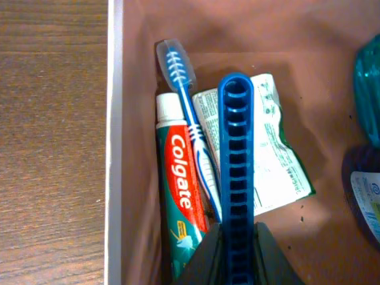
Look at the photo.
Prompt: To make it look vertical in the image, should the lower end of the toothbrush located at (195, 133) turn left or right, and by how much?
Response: Turn it left by 16 degrees

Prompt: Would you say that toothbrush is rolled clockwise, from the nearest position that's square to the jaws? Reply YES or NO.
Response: NO

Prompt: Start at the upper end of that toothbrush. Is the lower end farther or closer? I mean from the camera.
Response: Closer

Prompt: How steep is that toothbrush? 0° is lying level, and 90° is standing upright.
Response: 2 degrees

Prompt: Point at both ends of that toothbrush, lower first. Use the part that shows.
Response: (221, 221) and (168, 39)

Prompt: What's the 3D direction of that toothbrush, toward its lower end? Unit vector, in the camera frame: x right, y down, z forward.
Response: x=0.27, y=0.95, z=-0.15

